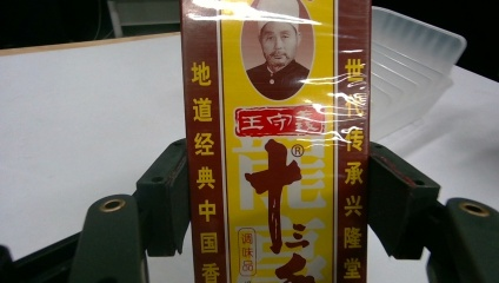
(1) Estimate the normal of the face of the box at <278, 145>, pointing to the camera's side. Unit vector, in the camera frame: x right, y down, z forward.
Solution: (-0.02, 0.10, -1.00)
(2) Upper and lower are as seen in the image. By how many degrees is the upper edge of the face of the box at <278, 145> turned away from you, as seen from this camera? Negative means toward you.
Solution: -7
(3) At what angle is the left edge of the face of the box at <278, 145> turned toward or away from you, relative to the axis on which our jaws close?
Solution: Away by 1°.
